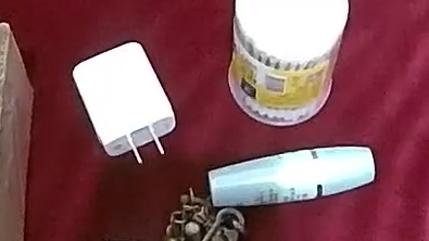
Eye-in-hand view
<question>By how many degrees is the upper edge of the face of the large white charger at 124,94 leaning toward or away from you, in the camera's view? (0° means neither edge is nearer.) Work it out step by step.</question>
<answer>Normal (right, down, forward): [-0.01, -0.36, -0.93]
Result: Away from me by 23°</answer>
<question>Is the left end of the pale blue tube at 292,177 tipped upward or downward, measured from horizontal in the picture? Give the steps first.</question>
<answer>Ends: left 209,190; right 375,163
Result: Downward</answer>
